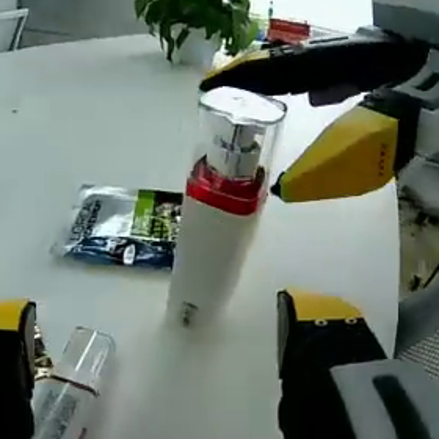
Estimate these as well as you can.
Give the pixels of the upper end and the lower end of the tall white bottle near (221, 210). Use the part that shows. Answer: (247, 90) and (187, 327)
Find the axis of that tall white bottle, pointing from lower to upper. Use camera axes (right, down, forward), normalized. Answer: x=0.20, y=-0.82, z=-0.54
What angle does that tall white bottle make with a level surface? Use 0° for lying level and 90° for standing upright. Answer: 86 deg
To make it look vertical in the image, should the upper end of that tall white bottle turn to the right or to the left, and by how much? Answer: Turn it to the left by 14 deg
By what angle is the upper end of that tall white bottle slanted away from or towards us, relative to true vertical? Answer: Away from us by 4 deg
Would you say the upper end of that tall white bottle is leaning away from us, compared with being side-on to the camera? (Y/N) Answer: N
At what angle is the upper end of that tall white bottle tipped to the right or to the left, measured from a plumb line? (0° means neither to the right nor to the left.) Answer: To the right by 1 deg
